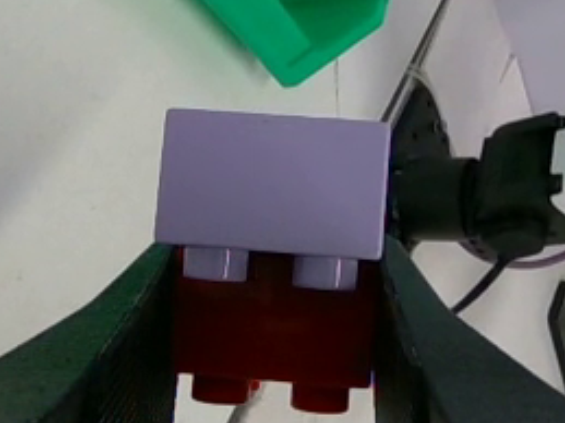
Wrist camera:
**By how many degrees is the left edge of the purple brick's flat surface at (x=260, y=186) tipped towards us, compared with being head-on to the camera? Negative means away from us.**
-3

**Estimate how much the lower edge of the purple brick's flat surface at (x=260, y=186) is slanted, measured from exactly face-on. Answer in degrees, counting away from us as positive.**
3

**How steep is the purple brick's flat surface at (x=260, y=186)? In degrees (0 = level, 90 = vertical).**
57°

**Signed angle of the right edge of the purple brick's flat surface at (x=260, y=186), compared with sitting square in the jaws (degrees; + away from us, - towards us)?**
1

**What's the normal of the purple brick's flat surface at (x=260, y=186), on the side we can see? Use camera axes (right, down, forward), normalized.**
(-0.03, 0.07, -1.00)

